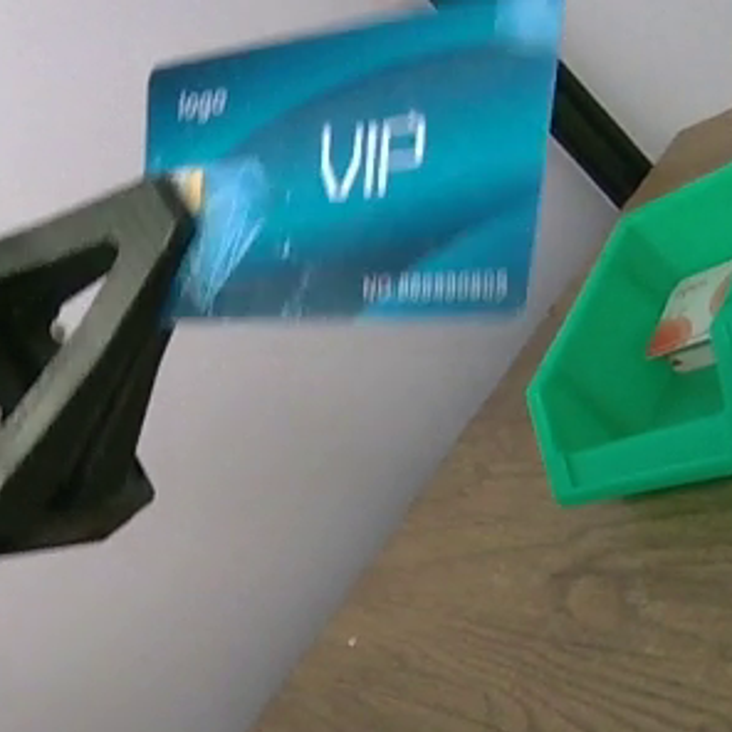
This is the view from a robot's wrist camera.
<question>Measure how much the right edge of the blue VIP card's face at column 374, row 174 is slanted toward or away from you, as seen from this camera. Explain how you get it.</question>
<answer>Normal (right, down, forward): x=-0.41, y=-0.02, z=-0.91
Result: 24 degrees toward</answer>
